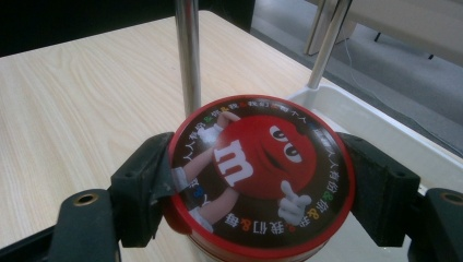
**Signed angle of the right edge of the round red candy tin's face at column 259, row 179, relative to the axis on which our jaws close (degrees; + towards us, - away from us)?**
-3

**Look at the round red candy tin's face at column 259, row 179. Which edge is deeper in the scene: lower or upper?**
The upper edge

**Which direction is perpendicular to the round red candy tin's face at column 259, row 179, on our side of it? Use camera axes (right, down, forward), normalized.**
(0.07, -0.58, -0.81)

